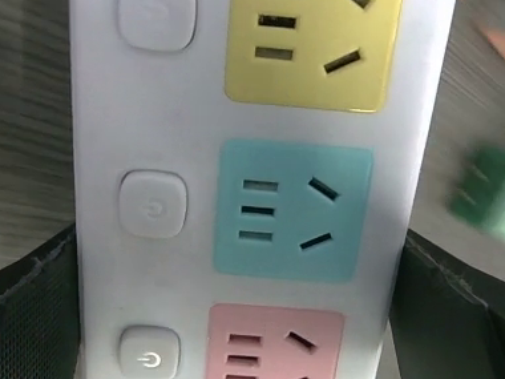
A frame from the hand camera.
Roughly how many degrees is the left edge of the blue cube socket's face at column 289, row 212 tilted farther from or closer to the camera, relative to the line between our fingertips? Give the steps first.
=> Normal (right, down, forward): x=0.04, y=0.37, z=-0.93
Line between the fingertips: x=1.00, y=0.00, z=0.01
Result: Closer to the camera by 2°.
